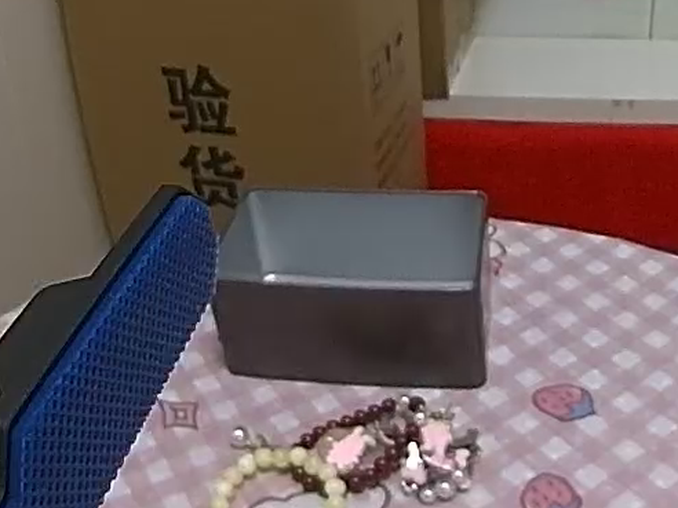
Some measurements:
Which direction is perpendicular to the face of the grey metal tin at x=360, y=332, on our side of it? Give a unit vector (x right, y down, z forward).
[-0.19, 0.57, -0.80]
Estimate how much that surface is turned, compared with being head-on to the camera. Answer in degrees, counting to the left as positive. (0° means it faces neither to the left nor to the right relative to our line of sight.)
12
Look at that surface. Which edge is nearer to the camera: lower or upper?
upper
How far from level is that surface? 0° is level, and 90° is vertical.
89°
